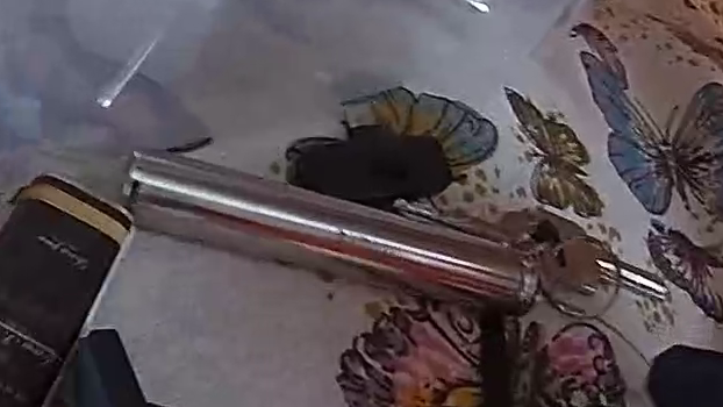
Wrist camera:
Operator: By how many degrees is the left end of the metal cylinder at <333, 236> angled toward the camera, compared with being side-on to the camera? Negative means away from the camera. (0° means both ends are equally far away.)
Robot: 24
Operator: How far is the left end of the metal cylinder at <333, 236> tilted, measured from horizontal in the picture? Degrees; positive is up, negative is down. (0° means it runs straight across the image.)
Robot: 14
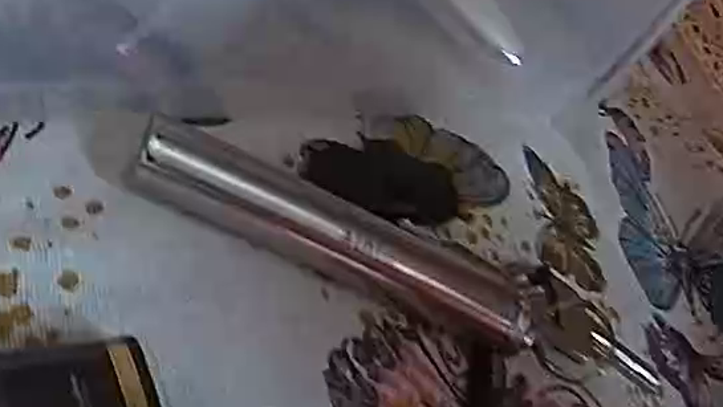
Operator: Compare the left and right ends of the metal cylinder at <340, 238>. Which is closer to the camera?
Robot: Left
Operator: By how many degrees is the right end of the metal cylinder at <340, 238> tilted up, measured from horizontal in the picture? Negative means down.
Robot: -24
